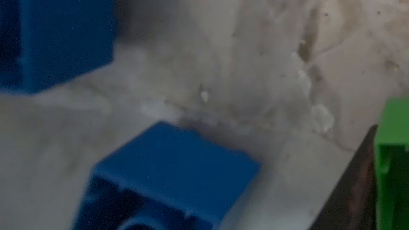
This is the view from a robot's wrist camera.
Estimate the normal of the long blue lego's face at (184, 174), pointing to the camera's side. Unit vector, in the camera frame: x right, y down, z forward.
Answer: (0.19, -0.75, -0.63)
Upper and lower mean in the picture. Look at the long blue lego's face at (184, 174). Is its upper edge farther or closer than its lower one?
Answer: Farther.
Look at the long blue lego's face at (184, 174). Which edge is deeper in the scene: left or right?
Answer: The right edge.
